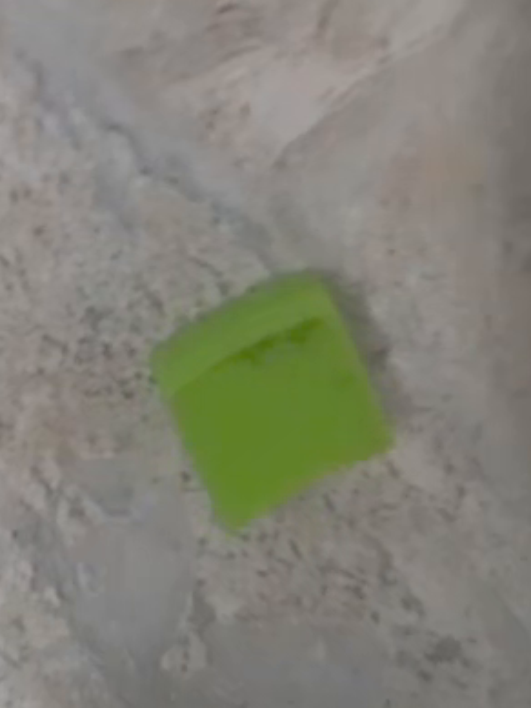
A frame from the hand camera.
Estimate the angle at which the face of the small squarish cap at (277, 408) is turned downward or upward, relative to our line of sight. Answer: Down by 23°.
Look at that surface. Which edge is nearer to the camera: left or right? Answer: Left.
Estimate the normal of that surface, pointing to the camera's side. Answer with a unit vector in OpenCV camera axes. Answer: [0.27, 0.34, -0.90]
